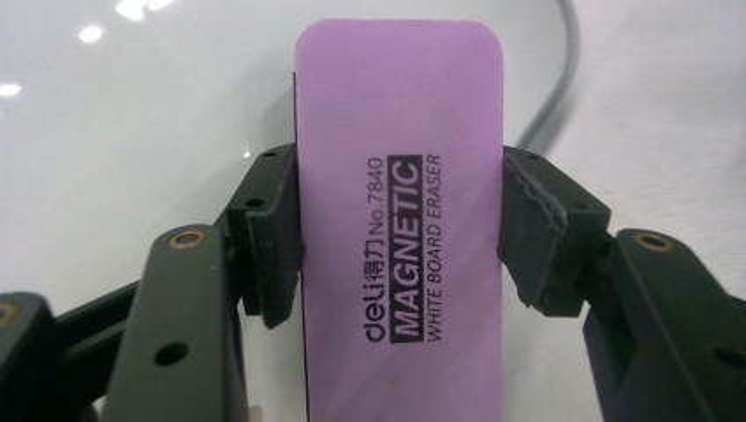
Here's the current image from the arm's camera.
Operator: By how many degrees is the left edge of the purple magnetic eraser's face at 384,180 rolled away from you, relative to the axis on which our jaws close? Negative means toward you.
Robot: -6
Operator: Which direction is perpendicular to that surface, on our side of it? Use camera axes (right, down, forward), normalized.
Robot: x=0.10, y=0.10, z=-0.99
